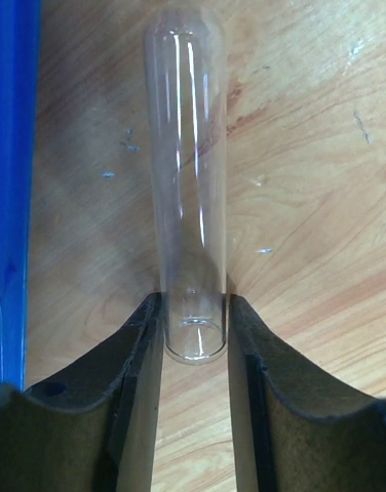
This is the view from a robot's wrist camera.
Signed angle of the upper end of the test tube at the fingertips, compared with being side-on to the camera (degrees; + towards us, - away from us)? 24
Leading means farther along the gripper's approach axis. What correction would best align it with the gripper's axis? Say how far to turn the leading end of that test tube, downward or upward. turn it 67° down
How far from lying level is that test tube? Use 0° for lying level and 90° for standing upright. 3°
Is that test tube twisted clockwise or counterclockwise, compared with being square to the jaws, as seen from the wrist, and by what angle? 2° CCW
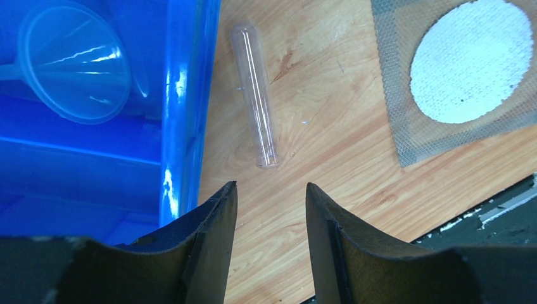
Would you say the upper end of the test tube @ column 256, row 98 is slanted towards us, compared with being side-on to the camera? yes
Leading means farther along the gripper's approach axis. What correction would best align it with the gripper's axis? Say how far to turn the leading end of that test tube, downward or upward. turn it 63° down
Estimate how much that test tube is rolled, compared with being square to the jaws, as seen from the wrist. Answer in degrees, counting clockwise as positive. -12
